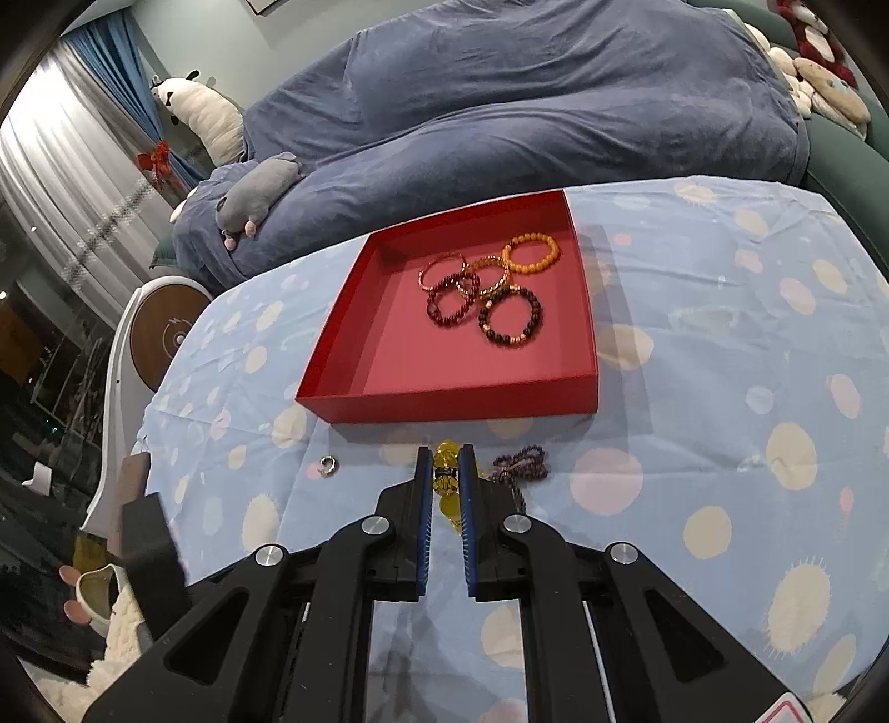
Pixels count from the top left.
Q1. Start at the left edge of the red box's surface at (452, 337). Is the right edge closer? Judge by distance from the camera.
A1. Yes.

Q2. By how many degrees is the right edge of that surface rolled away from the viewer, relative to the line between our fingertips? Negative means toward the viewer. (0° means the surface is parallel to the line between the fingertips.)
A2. -22

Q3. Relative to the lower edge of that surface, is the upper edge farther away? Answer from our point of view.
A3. Yes.

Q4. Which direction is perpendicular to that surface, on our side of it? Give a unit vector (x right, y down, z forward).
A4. (-0.37, -0.56, -0.74)

